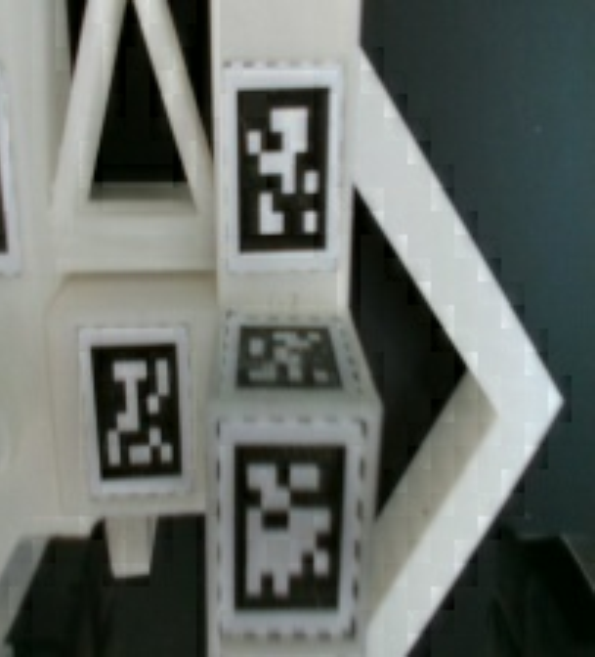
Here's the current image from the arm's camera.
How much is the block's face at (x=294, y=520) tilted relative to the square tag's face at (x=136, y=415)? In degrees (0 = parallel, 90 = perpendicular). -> 3°.
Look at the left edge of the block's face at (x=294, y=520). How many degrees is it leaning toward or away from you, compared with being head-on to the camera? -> 3° toward me.
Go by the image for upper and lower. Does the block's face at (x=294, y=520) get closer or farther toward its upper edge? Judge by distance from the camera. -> Closer.
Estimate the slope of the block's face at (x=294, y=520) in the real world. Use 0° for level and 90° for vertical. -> 2°.
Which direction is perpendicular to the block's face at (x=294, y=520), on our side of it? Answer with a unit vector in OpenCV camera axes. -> x=0.05, y=0.33, z=-0.94
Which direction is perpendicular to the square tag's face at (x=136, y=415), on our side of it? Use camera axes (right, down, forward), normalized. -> x=0.10, y=0.34, z=-0.93
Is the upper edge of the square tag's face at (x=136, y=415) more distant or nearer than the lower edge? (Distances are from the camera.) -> Nearer.
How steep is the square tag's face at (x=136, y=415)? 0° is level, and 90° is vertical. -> 2°.
